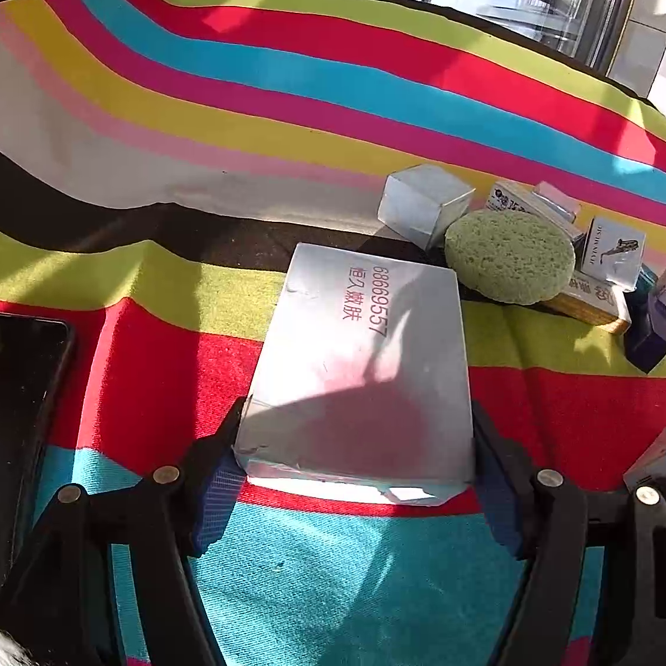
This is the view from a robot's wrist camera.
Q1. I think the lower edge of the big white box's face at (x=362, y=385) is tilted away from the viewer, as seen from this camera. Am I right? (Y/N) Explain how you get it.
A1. Normal (right, down, forward): [0.06, -0.58, -0.81]
Result: N

